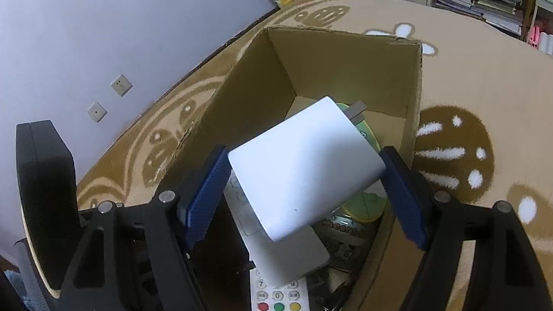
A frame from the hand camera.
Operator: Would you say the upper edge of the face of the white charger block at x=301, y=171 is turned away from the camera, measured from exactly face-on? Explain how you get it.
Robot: Normal (right, down, forward): x=-0.23, y=-0.34, z=-0.91
Result: Yes.
